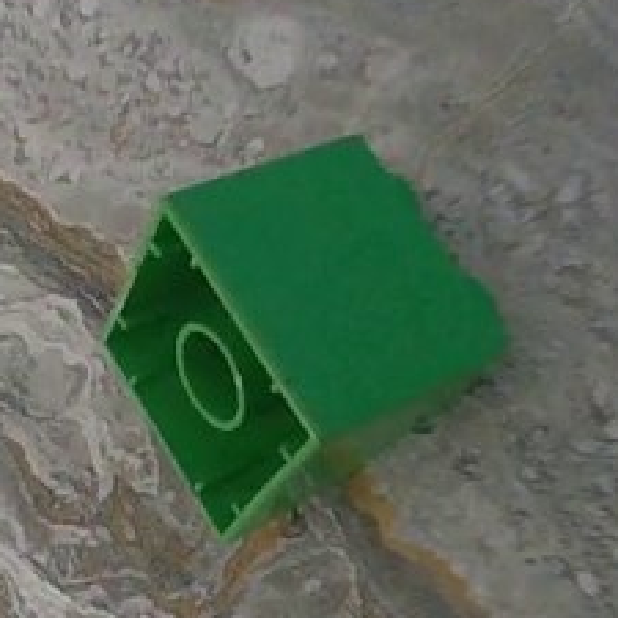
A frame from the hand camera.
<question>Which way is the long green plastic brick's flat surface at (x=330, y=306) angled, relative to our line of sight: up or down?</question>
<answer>up</answer>
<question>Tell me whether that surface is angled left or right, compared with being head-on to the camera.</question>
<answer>right</answer>
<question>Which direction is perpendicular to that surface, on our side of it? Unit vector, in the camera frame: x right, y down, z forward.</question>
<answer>[0.39, -0.47, -0.79]</answer>
